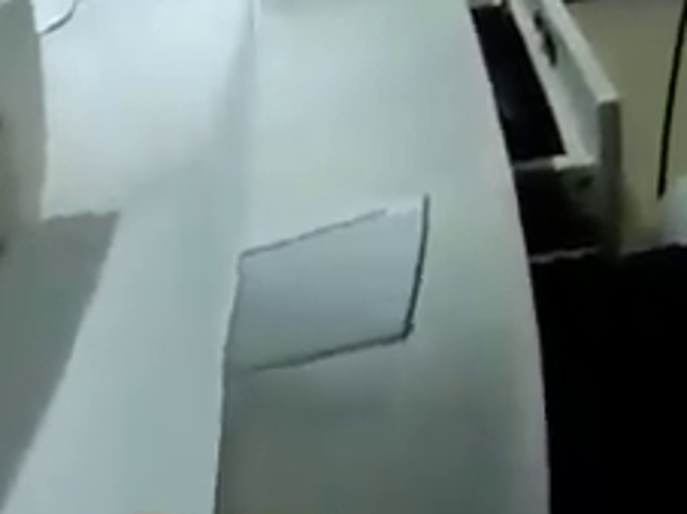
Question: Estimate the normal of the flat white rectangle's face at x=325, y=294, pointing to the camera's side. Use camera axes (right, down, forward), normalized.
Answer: (-0.42, -0.73, -0.55)

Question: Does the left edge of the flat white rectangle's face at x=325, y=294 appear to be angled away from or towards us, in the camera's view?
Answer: Away.

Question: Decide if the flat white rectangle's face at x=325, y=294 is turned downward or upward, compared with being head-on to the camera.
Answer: Up.

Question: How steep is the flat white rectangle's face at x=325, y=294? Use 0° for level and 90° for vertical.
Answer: 11°.

